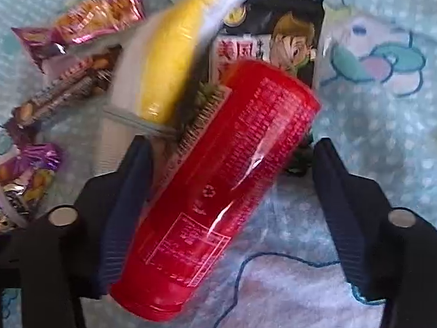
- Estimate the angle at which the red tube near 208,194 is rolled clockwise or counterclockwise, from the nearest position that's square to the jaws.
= CW by 32 degrees
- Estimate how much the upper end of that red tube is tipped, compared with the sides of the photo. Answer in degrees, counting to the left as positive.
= -30
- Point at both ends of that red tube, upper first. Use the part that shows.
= 278,69 and 135,315
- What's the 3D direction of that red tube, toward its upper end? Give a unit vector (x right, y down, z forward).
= x=0.49, y=-0.87, z=-0.07
